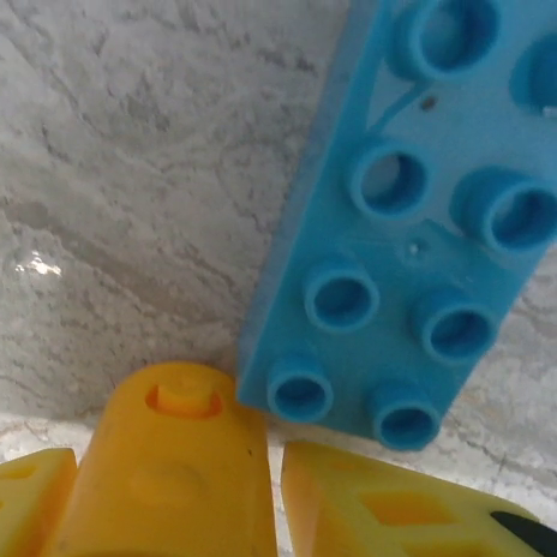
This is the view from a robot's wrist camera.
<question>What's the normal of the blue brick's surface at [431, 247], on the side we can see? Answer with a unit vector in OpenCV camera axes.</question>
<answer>[0.06, 0.37, -0.93]</answer>
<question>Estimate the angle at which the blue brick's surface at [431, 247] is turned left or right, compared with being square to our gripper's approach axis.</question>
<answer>Left by 8 deg.</answer>
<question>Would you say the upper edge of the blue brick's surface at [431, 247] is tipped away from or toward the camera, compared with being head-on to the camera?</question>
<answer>Toward.</answer>
